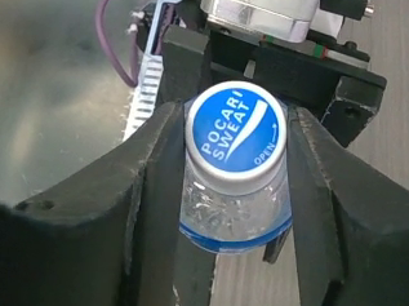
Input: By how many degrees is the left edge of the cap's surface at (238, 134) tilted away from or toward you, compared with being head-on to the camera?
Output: 0°
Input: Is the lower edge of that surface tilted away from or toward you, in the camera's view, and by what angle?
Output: 13° toward
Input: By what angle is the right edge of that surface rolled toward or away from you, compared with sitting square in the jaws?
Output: 1° away
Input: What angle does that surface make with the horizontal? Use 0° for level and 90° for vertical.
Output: 5°
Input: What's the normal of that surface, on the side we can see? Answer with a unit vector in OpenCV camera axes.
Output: (-0.05, -0.19, -0.98)
